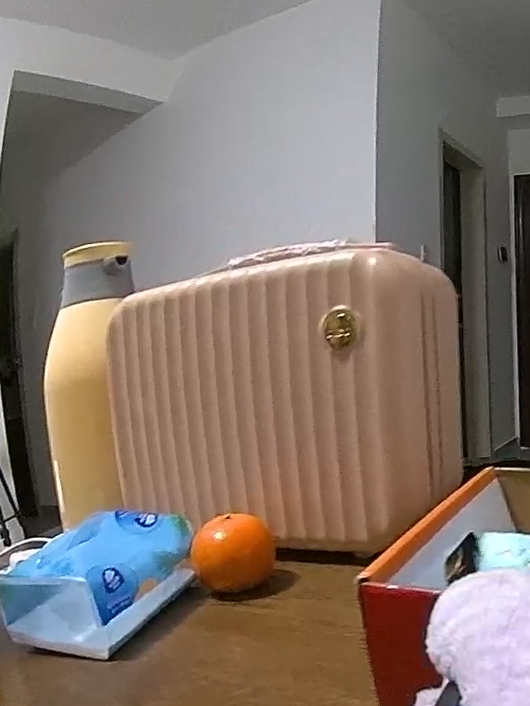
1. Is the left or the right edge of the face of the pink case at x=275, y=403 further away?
The left edge
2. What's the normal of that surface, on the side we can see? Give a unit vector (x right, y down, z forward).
(-0.56, 0.05, -0.83)
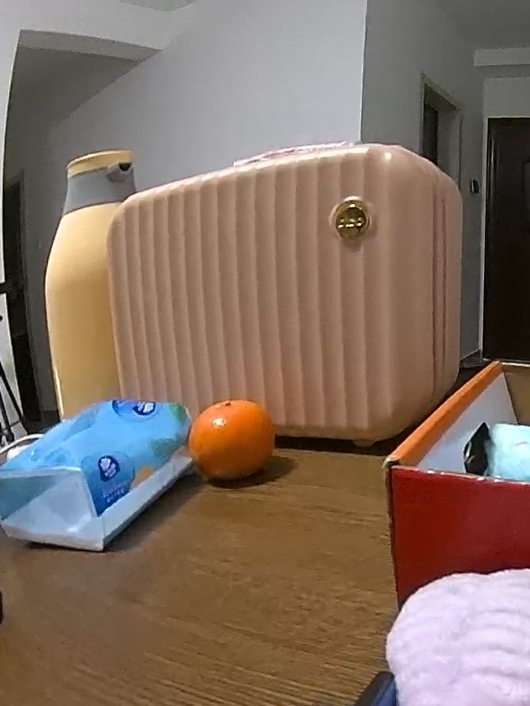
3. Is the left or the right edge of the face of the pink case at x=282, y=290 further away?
The left edge
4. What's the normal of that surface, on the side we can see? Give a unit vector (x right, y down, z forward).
(-0.53, 0.18, -0.83)
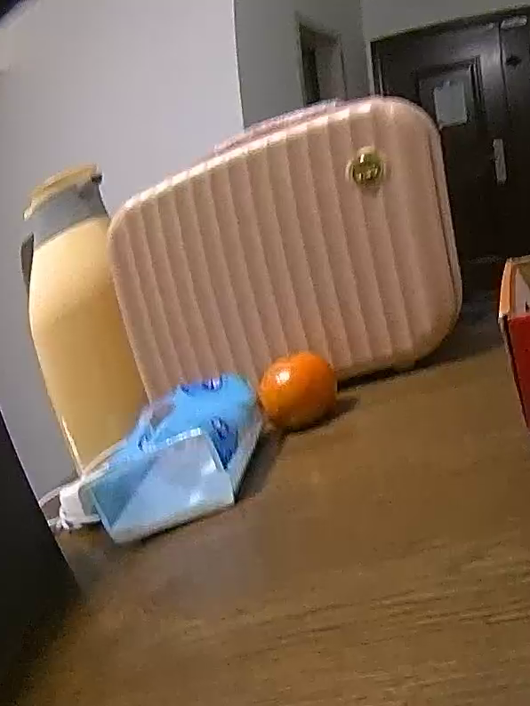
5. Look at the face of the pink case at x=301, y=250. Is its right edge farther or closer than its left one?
Closer
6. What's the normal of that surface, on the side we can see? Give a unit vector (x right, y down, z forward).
(-0.32, 0.27, -0.91)
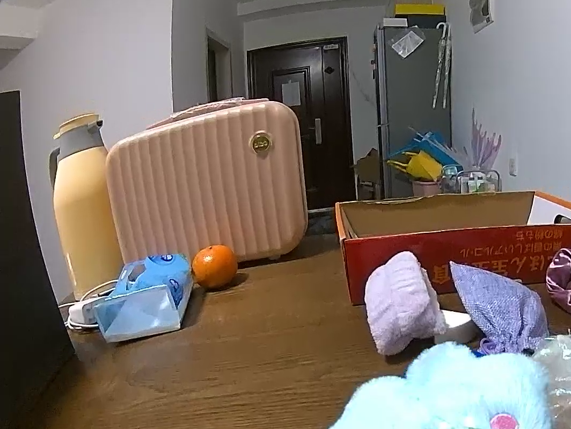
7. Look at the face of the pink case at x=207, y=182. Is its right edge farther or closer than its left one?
Closer
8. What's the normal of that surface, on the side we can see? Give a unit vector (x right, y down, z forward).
(-0.08, 0.19, -0.98)
